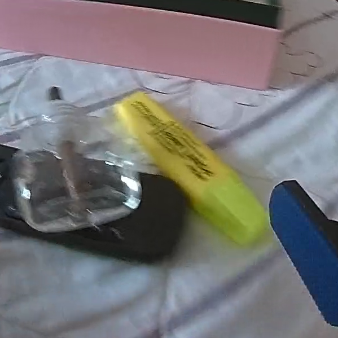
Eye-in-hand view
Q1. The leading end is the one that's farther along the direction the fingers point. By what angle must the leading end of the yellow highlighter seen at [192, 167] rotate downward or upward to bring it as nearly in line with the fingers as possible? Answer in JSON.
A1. {"turn": "down", "degrees": 24}

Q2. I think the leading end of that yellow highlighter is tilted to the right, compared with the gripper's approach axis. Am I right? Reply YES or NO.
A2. NO

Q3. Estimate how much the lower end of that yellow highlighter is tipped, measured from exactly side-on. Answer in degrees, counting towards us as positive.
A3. 26

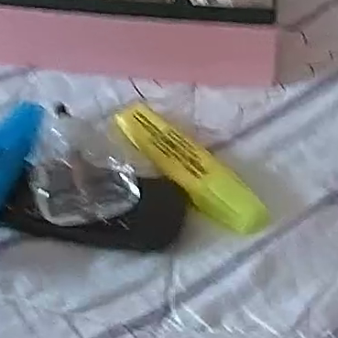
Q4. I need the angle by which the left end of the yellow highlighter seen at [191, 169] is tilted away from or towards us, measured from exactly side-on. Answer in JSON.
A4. {"direction": "away", "degrees": 33}

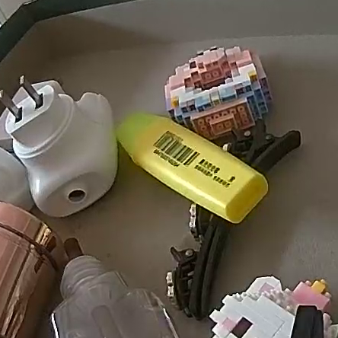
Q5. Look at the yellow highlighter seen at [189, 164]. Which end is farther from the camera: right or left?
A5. the left end

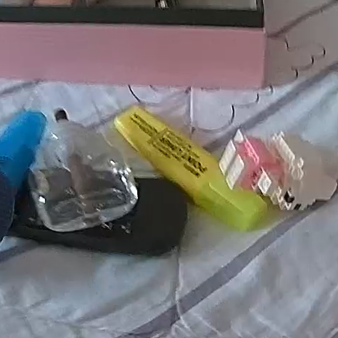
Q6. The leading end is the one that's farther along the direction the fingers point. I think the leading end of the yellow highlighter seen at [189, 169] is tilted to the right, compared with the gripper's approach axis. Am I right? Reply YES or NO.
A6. NO

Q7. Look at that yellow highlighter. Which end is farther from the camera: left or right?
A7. the left end

